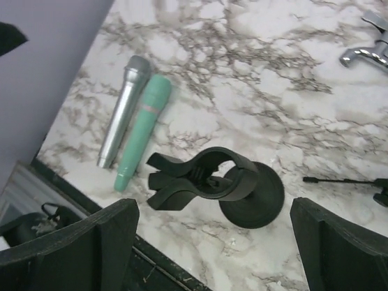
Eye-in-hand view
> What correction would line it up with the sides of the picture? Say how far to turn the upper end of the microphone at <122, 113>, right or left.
turn it 20 deg left
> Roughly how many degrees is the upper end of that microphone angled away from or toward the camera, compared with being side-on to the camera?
3 deg toward the camera
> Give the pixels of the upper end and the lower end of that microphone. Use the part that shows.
<142, 58> and <102, 168>
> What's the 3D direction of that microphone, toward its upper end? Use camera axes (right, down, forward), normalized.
x=0.37, y=-0.93, z=-0.06
